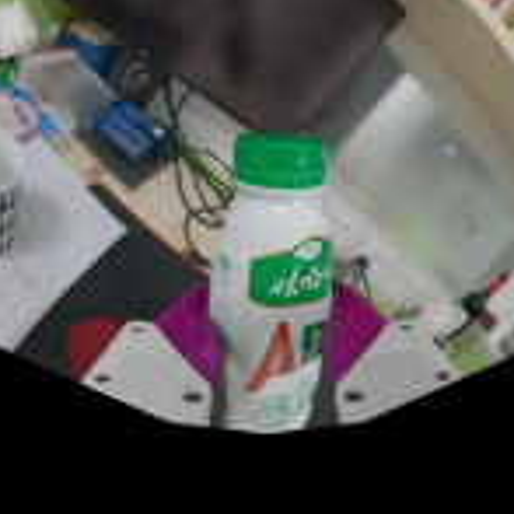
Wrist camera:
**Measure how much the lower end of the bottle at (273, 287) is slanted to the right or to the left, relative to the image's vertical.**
2° to the left

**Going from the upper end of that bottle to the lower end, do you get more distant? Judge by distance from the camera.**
yes

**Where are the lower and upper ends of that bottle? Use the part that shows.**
(267, 431) and (278, 135)

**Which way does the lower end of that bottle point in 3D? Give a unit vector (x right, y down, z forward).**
x=-0.02, y=0.96, z=0.29

